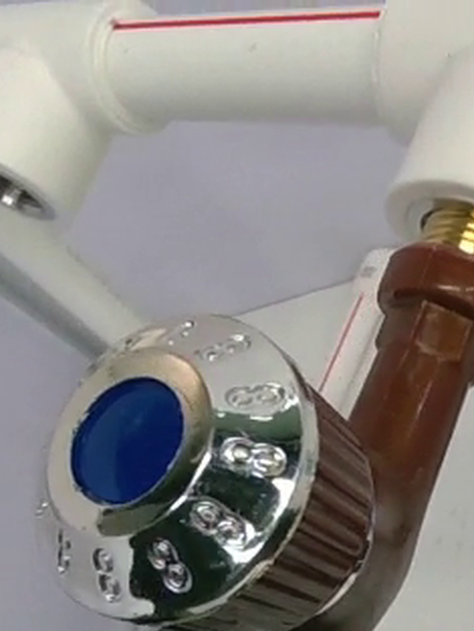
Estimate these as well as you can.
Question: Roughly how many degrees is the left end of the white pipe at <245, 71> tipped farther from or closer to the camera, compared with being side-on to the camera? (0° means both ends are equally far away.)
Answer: 45° farther

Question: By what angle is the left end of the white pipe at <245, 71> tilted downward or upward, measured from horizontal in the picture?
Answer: 1° up

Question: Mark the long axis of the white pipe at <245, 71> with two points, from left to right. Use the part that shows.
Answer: <106, 69> and <378, 74>

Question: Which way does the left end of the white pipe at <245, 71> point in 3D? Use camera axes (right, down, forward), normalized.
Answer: x=-0.70, y=-0.15, z=0.69

